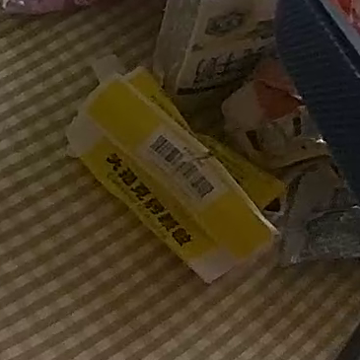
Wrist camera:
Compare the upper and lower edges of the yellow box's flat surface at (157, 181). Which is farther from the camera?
lower
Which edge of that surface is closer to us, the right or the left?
right
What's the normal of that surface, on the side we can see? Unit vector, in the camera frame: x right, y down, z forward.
[-0.42, 0.21, -0.88]
